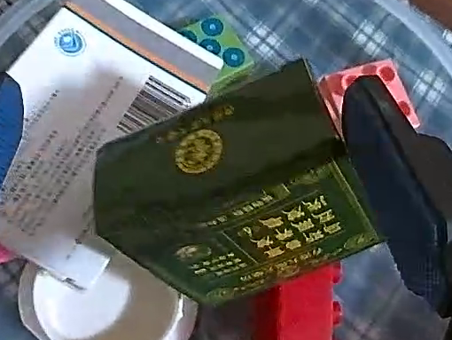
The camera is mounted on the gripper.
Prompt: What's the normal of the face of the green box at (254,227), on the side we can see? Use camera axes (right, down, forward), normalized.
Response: (0.13, 0.78, -0.61)

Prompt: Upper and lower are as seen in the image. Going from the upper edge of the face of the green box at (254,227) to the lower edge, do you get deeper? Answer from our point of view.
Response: Yep

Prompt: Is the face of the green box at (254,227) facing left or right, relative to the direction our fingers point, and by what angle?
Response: 3 deg right

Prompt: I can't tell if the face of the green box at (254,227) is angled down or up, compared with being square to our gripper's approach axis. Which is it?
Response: Down

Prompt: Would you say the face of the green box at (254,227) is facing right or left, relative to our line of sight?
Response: Right

